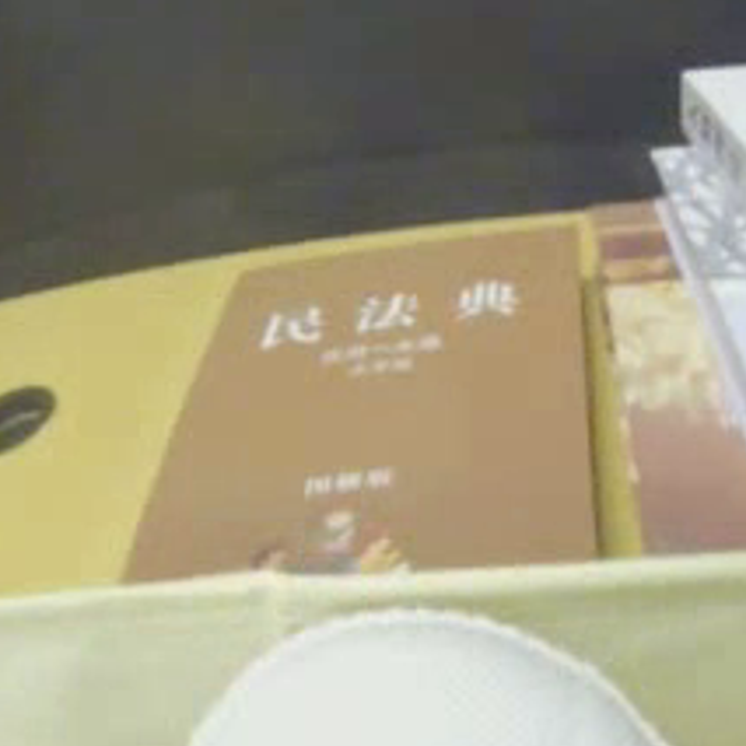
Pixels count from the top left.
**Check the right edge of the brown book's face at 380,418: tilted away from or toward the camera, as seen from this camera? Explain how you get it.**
Normal (right, down, forward): (-0.20, -0.82, -0.54)
Result: toward the camera

